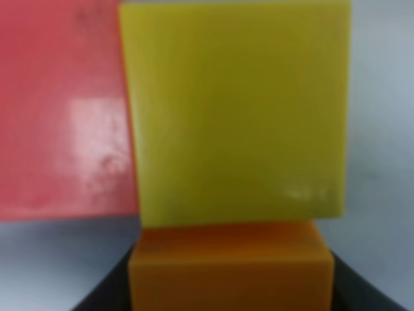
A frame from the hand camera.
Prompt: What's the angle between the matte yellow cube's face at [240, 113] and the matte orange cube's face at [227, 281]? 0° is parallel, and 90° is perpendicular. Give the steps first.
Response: Normal (right, down, forward): [0.00, 0.20, -0.98]
Other normal: [0.01, 0.26, -0.97]
Result: 3 deg.

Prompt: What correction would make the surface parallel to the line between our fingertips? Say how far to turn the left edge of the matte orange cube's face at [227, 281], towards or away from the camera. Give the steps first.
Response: Normal (right, down, forward): [0.01, 0.26, -0.97]
Line between the fingertips: [1.00, -0.01, 0.00]
Result: 0 deg.

